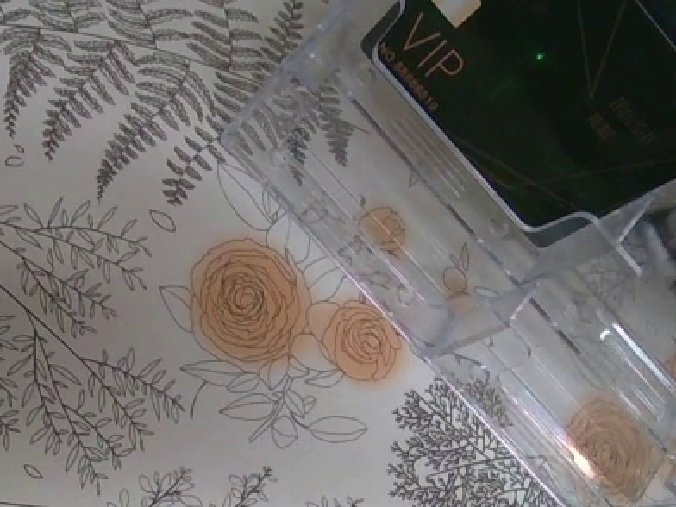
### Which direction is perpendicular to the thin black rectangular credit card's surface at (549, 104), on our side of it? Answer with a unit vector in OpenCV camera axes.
x=-0.36, y=0.50, z=-0.79

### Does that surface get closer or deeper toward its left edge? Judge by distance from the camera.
deeper

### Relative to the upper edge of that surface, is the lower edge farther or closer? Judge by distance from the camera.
farther

